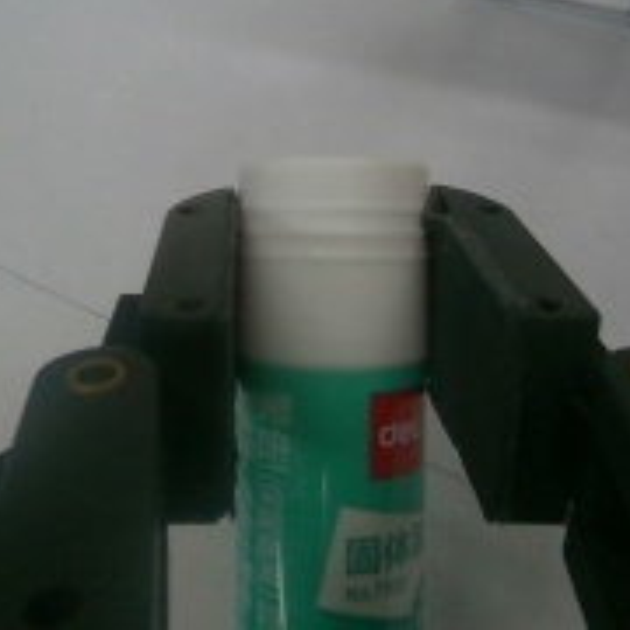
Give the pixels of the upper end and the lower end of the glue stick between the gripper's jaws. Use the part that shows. (x=331, y=157) and (x=337, y=629)
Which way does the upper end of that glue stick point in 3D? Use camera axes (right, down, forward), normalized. x=0.00, y=-1.00, z=0.08
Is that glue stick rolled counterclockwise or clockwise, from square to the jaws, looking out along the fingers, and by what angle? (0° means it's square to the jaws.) 0°
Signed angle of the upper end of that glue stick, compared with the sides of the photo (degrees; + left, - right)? 1
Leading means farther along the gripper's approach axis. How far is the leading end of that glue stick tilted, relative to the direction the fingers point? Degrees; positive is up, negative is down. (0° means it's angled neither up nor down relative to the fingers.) 59
